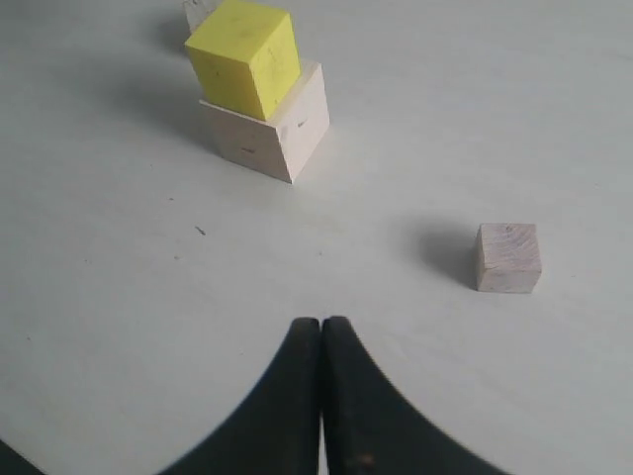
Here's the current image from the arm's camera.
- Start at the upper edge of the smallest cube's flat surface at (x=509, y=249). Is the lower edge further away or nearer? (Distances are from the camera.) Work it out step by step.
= Normal (right, down, forward): x=-0.14, y=-0.49, z=-0.86
Result: Nearer
